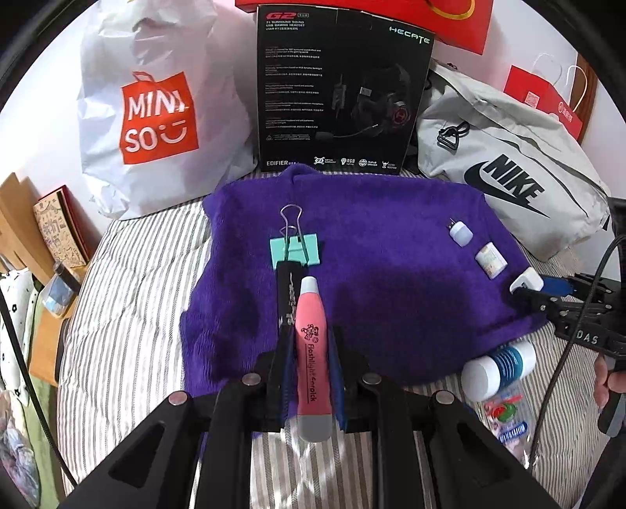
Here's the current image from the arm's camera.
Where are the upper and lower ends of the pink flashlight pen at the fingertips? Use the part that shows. (309, 276) and (315, 442)
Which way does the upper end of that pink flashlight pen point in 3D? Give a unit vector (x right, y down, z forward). (-0.04, -0.83, 0.55)
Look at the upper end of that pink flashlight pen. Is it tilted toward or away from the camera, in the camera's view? Away.
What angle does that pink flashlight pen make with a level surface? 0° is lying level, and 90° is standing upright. 6°.
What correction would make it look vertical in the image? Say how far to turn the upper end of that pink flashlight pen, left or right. Turn it 2° right.
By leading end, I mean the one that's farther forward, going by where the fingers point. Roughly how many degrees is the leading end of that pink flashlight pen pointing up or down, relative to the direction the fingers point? 45° up.
